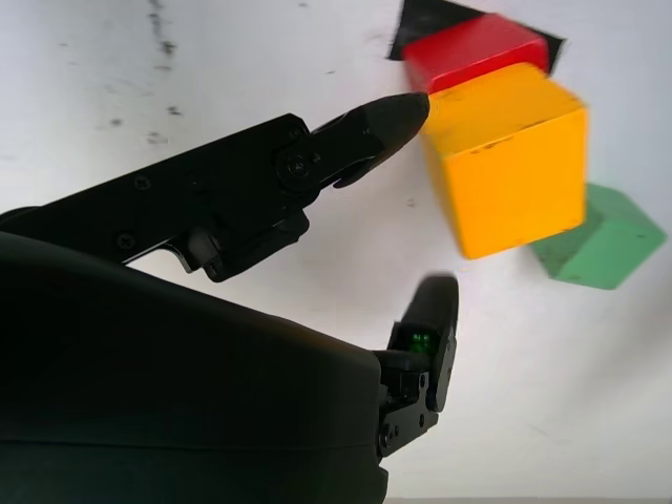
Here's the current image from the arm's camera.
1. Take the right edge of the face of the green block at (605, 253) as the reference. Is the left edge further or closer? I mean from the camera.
closer
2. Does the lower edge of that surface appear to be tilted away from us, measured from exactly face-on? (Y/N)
Y
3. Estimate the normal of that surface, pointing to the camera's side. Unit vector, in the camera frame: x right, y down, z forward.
[0.08, 0.66, -0.75]
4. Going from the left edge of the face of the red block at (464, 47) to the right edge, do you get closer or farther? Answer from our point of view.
closer
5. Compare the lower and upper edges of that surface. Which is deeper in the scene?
the upper edge
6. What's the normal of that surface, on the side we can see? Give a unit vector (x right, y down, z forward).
[-0.34, -0.69, -0.64]
